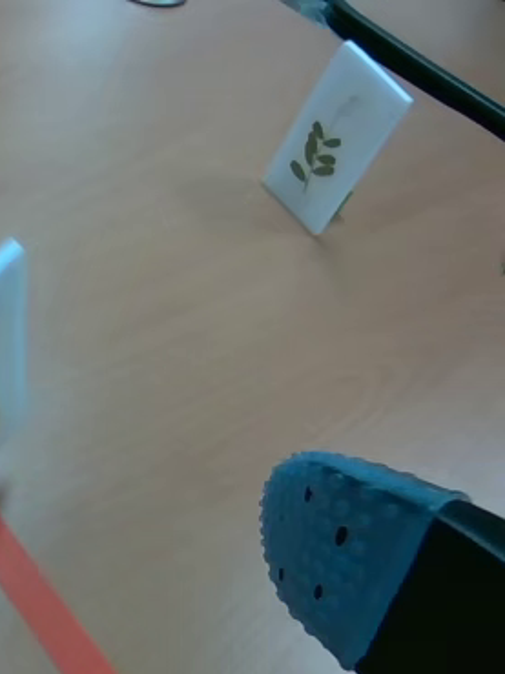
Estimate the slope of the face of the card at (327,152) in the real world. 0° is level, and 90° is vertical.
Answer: 62 deg
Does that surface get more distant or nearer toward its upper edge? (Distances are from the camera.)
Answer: more distant
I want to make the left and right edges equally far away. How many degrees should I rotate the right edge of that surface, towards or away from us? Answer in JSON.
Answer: {"turn": "away", "degrees": 25}
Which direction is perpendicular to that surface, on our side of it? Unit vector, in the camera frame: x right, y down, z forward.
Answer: [-0.45, -0.16, -0.88]
